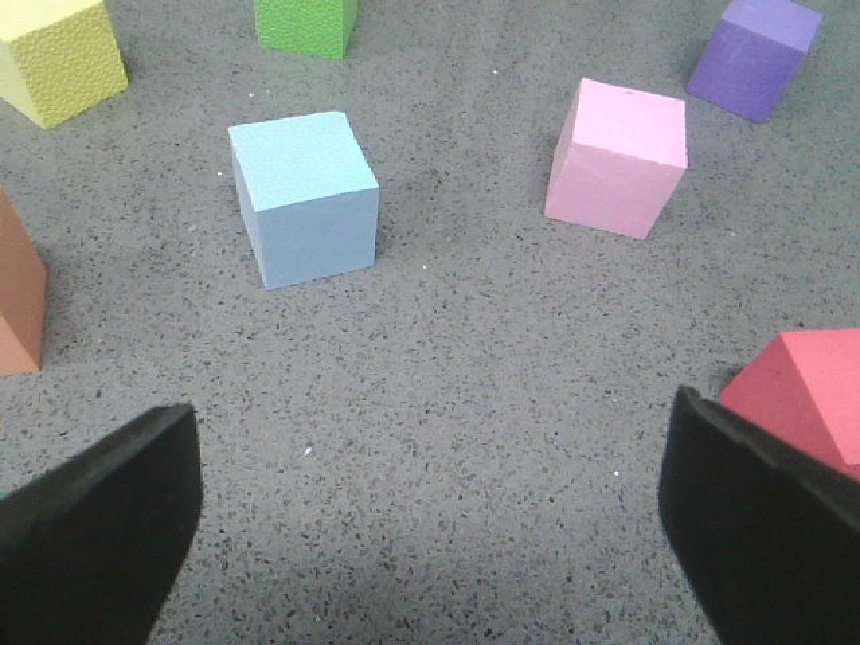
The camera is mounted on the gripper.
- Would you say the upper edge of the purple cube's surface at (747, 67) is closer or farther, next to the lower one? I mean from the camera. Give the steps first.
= Normal (right, down, forward): (-0.52, 0.68, -0.51)
Result: Closer
